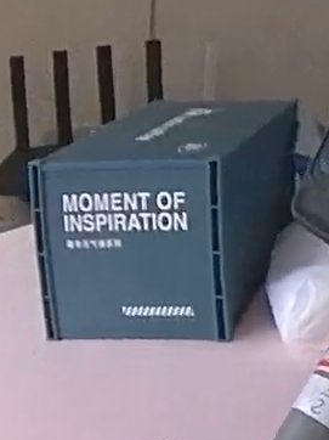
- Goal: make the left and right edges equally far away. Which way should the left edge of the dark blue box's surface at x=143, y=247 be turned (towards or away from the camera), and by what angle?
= turn it towards the camera by 21°
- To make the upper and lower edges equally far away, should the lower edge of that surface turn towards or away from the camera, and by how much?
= turn it towards the camera by 12°
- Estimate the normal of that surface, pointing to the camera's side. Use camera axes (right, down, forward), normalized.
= [-0.33, 0.17, -0.93]
